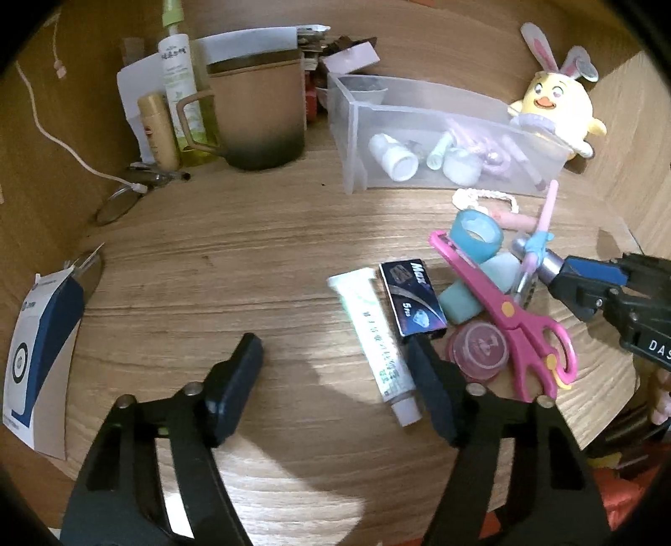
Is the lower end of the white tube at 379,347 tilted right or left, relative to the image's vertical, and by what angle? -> right by 22 deg
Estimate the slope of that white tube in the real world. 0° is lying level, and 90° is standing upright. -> 5 deg
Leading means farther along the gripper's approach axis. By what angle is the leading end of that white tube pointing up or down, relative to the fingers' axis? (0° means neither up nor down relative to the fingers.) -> up by 41 deg
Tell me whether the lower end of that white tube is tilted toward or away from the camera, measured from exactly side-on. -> toward
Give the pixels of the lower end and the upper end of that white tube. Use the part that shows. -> 410,423 and 347,269
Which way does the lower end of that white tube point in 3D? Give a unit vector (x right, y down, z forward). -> [0.31, 0.80, -0.52]
